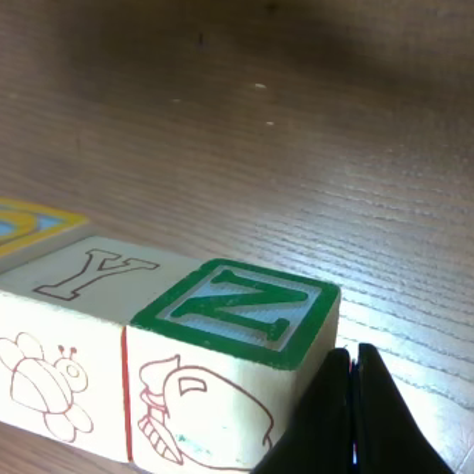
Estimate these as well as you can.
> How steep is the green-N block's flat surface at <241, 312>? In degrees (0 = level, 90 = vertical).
77°.
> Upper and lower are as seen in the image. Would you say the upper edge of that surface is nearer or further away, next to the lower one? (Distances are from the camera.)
Further away.
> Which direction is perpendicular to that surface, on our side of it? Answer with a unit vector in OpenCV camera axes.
(0.03, -0.91, -0.41)
